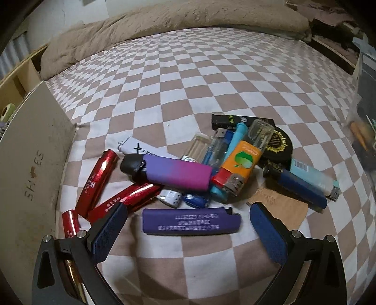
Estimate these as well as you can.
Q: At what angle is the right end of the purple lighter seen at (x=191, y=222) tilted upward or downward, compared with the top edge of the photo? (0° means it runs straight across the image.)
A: up by 2 degrees
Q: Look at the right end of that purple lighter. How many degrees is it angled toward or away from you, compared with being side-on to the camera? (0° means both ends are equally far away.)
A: toward by 4 degrees
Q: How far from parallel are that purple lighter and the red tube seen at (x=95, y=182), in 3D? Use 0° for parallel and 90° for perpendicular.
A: 69 degrees
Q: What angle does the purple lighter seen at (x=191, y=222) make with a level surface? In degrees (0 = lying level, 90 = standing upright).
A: 0 degrees
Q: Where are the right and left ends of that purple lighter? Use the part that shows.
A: (x=241, y=218) and (x=142, y=222)
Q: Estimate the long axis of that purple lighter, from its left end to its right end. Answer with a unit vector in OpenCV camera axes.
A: (1.00, -0.06, -0.07)
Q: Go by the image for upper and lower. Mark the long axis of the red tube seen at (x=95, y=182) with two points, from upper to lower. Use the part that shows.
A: (x=113, y=151) and (x=81, y=215)
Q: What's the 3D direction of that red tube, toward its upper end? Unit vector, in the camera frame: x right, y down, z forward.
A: (0.33, -0.81, 0.48)
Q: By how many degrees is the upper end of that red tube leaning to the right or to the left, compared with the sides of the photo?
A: right by 27 degrees
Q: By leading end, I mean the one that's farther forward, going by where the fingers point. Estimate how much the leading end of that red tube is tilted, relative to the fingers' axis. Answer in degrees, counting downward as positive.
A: -48
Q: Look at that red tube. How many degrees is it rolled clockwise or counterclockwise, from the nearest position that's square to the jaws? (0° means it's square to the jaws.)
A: CW by 25 degrees
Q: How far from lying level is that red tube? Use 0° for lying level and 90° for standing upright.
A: 1 degree
